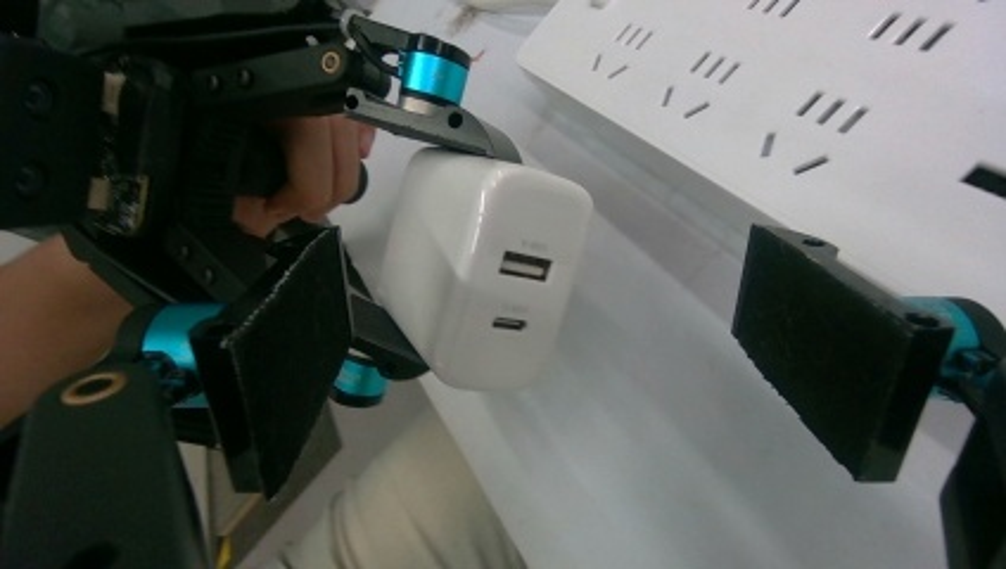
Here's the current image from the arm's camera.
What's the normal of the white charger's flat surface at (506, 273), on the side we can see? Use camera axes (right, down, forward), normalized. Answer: (0.26, 0.30, -0.92)
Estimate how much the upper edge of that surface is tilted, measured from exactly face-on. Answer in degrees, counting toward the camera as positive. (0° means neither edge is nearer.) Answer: 17
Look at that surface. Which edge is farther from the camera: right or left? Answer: the right edge
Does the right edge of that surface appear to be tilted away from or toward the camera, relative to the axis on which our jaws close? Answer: away from the camera
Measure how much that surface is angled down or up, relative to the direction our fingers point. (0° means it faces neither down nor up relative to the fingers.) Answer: 0°
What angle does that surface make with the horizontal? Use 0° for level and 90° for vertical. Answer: 70°
